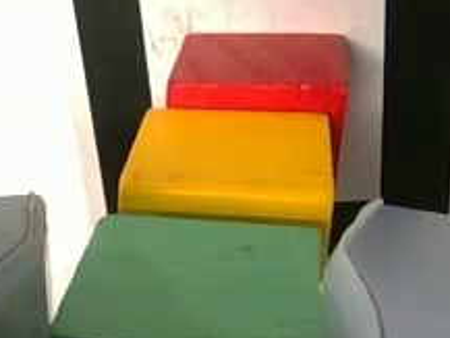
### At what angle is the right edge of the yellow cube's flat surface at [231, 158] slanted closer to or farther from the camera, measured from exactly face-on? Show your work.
Normal (right, down, forward): [0.03, -0.90, -0.44]
Result: 4 degrees farther from the camera

